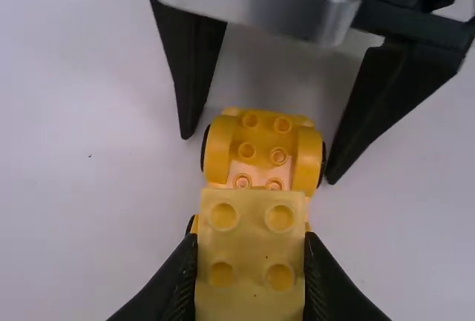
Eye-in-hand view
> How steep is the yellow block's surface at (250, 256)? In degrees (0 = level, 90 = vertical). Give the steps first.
Normal (right, down, forward): [-0.03, -0.12, -0.99]
Up: [-0.04, -0.17, -0.99]
Result: 3°.
